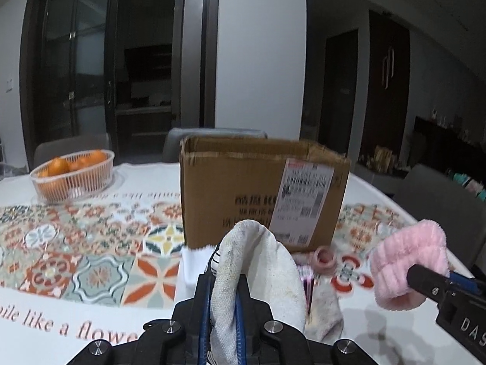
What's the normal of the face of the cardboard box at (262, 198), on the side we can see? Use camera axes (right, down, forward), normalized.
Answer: [0.15, 0.36, -0.92]
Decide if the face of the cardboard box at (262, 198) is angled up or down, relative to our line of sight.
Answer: down
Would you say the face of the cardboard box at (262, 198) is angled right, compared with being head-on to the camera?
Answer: yes
